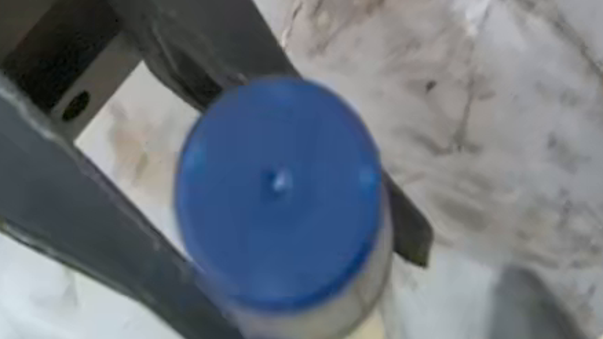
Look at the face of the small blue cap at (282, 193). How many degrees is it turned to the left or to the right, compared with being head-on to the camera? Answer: 8 degrees left
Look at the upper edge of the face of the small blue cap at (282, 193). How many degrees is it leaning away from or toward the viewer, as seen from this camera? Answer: 8 degrees away
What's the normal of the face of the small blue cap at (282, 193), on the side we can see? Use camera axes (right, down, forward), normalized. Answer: x=-0.13, y=-0.15, z=-0.98
